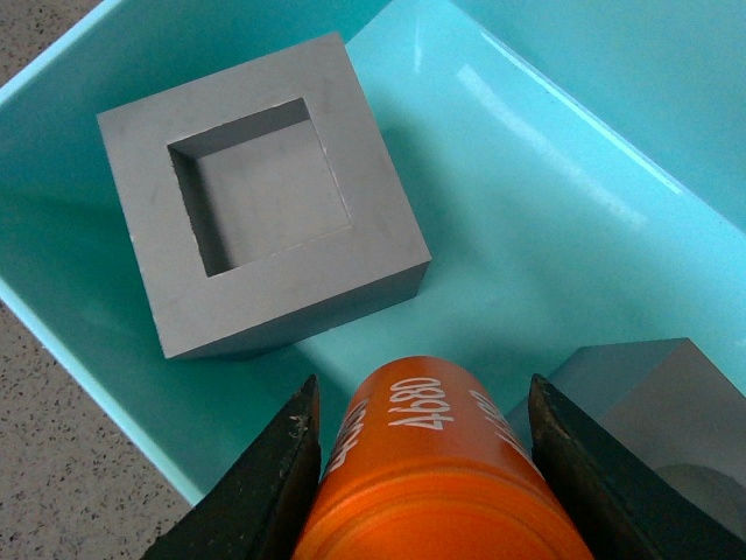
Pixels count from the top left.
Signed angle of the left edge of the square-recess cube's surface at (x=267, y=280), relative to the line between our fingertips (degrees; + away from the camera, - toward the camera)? 1
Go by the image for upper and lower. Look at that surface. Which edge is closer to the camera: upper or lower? The lower edge
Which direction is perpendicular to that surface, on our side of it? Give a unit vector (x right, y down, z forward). x=0.00, y=-0.20, z=-0.98
